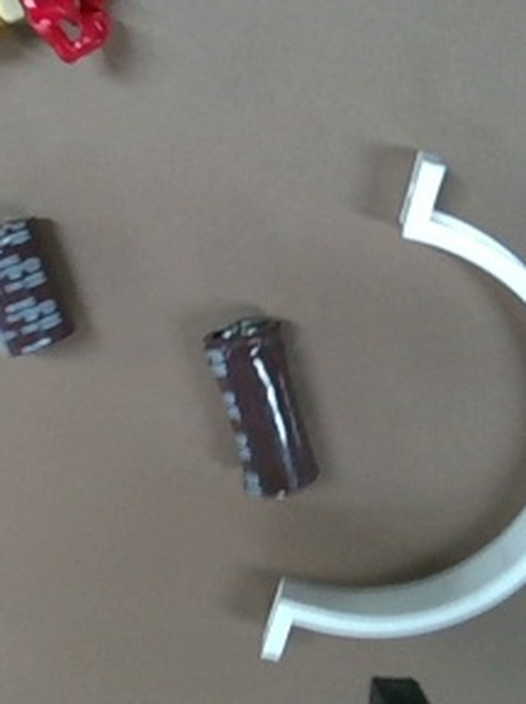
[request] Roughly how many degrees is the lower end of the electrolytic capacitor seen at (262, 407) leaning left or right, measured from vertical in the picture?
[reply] right by 17 deg
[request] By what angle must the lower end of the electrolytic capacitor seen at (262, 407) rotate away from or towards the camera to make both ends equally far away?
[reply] turn it towards the camera by 12 deg
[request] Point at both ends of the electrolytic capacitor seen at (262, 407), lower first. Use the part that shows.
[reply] (289, 495) and (236, 321)
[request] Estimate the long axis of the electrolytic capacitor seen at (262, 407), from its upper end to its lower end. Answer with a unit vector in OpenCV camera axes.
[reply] [0.29, 0.95, 0.15]
